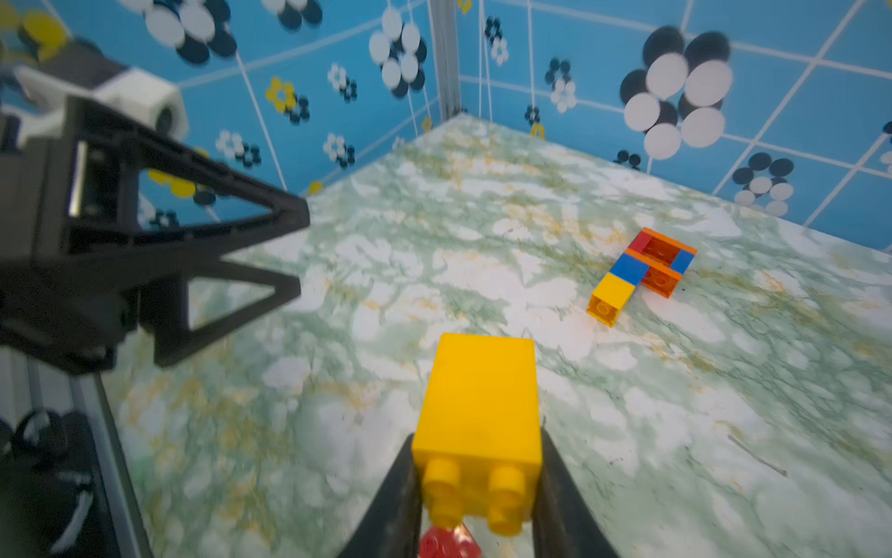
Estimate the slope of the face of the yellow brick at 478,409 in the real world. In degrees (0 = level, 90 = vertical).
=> 12 degrees
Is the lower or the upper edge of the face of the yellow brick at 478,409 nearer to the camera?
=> lower
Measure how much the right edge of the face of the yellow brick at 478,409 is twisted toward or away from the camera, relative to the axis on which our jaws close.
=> away by 1 degree
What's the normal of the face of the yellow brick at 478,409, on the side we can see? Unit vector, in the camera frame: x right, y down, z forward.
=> x=-0.02, y=-0.81, z=-0.59
